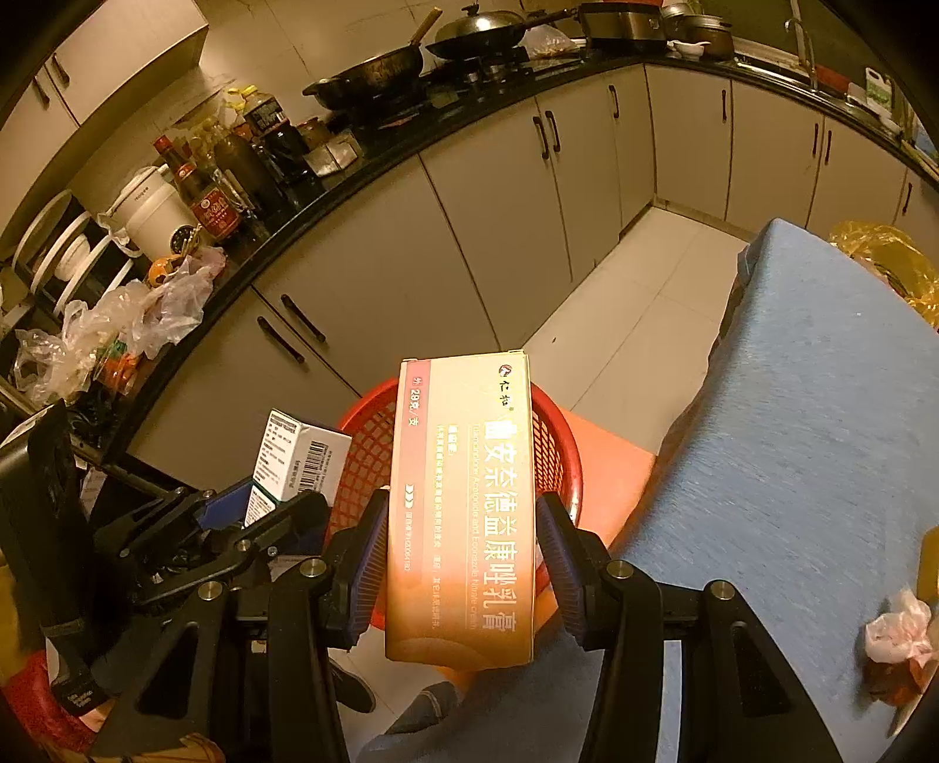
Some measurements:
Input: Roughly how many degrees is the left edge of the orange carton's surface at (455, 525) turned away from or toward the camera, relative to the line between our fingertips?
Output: 9° away from the camera
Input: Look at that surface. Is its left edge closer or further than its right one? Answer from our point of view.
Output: Further
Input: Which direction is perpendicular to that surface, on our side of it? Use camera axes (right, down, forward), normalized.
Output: x=-0.13, y=-0.43, z=-0.90
